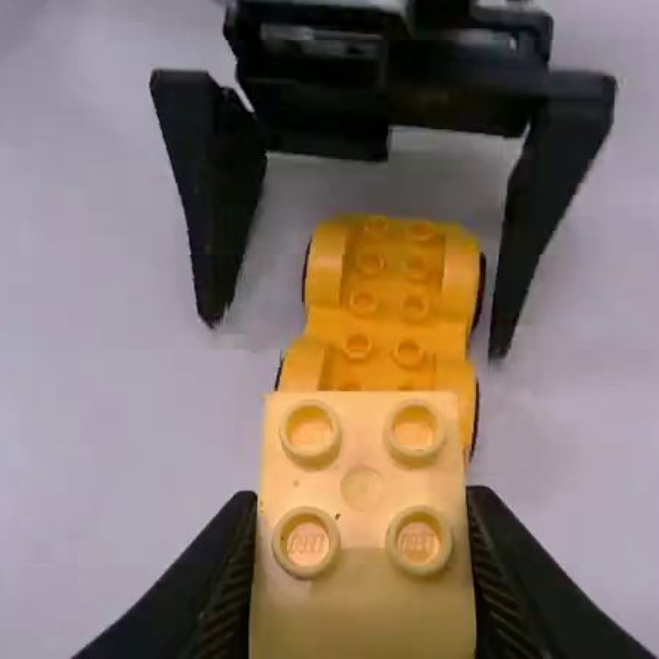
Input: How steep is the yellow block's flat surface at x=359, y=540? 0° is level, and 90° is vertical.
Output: 5°
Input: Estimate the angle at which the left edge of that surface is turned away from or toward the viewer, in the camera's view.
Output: 0°
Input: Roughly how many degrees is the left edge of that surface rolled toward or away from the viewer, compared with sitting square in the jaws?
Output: 1° toward the viewer
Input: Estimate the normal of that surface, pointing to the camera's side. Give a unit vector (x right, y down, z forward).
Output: [-0.05, -0.44, -0.90]
